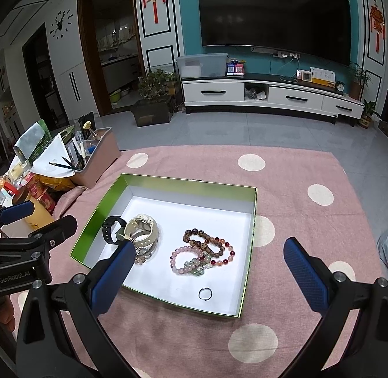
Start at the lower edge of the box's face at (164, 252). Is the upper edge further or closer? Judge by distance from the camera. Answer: Further.
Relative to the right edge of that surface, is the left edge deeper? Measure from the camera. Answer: Yes.
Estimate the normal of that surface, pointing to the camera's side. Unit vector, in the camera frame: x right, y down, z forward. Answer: [-0.13, -0.69, -0.71]
